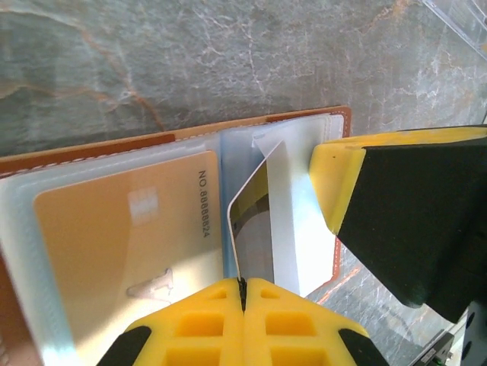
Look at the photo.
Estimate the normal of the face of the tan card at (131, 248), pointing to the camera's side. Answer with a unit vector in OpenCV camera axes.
(0.65, 0.24, -0.72)
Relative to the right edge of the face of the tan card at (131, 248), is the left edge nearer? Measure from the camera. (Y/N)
Y
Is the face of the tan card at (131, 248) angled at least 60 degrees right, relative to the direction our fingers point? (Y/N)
N
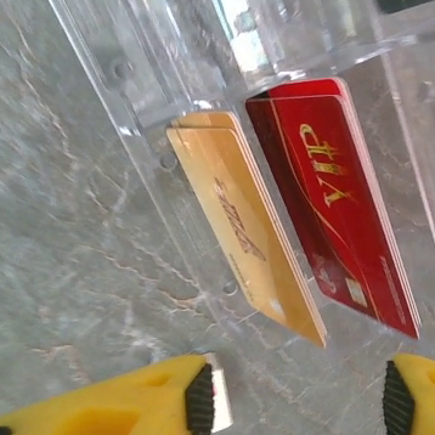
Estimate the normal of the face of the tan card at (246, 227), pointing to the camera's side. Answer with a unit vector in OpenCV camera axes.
(-0.81, 0.51, -0.31)
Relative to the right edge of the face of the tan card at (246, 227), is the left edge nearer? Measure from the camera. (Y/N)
N
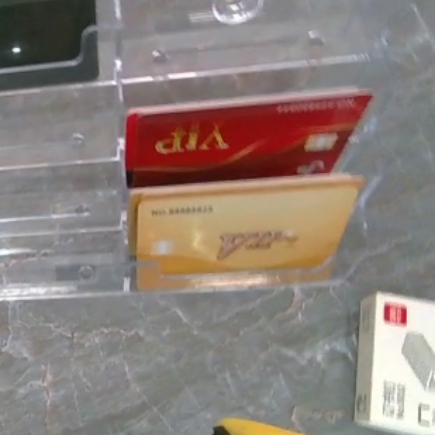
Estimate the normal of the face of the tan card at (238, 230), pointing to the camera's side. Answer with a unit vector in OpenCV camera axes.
(0.19, 0.69, -0.70)
